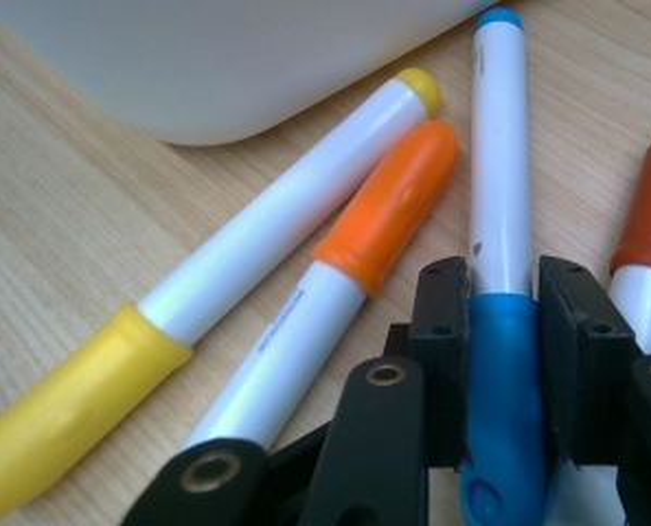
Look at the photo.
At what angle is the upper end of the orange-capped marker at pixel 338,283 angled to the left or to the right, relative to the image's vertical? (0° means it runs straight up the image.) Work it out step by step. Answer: Ends: upper 446,124; lower 215,465
Result: to the right by 34°
